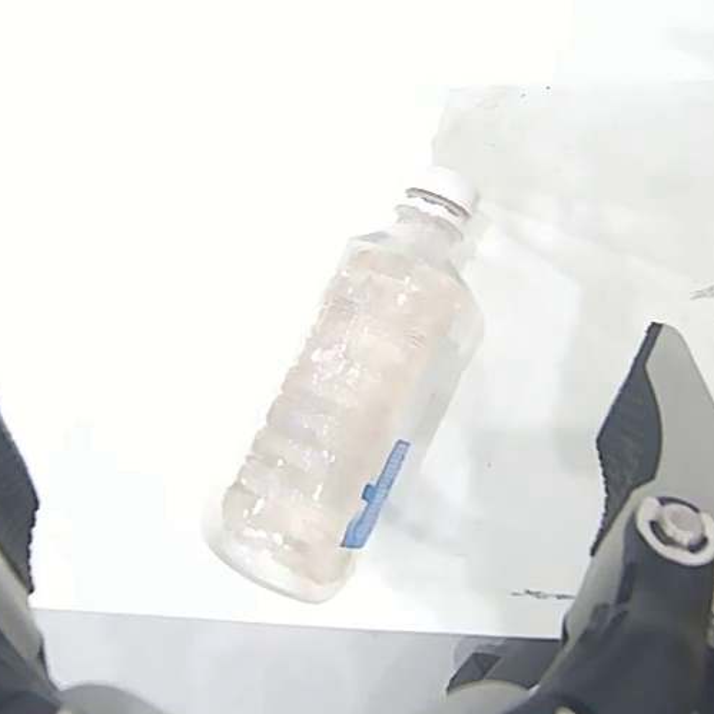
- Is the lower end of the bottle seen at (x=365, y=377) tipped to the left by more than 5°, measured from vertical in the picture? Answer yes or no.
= Yes
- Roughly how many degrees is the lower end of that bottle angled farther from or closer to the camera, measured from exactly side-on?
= 18° closer
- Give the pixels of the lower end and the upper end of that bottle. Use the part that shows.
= (x=271, y=589) and (x=454, y=172)
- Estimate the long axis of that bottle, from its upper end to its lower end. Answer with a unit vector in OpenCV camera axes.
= x=-0.39, y=0.87, z=-0.30
